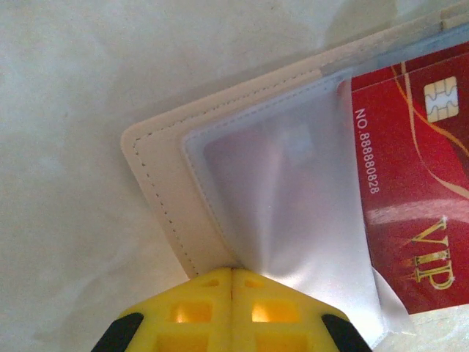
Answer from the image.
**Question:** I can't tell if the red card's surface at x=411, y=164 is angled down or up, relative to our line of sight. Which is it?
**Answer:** down

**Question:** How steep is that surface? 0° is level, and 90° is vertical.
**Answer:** 25 degrees

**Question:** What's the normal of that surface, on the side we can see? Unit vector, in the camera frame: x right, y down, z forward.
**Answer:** [-0.13, 0.39, -0.91]

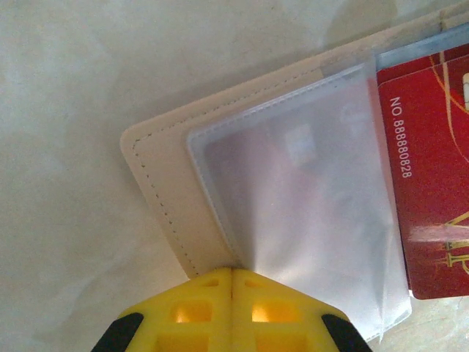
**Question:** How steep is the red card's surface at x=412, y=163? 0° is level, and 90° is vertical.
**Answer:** 35 degrees

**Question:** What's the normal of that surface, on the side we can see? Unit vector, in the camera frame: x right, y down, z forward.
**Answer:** [-0.32, 0.38, -0.87]

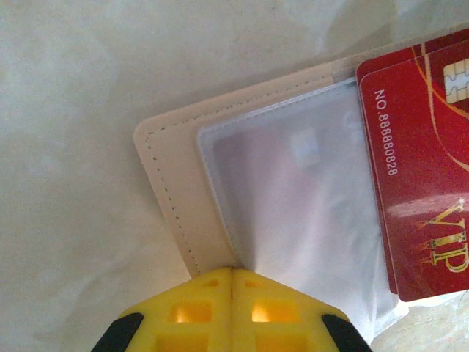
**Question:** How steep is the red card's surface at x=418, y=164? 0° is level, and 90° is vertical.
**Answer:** 19 degrees

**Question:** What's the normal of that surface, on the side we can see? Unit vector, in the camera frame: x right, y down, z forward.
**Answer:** [-0.05, 0.30, -0.95]

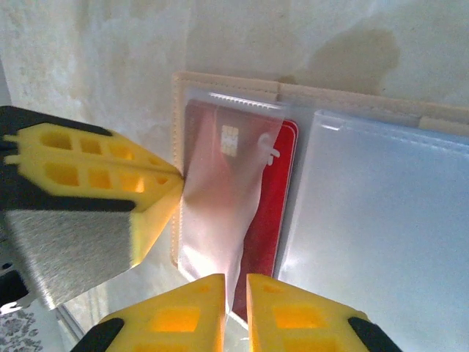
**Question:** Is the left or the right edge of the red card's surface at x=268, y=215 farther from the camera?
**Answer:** left

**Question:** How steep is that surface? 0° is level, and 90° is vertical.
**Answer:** 5 degrees

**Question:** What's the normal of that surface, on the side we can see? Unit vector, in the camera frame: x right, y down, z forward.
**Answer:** [-0.63, 0.22, -0.75]

